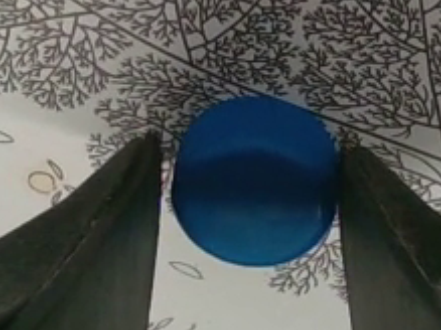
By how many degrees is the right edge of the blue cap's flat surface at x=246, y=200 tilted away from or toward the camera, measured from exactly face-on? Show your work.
Normal (right, down, forward): x=-0.03, y=0.50, z=-0.87
Result: 0°
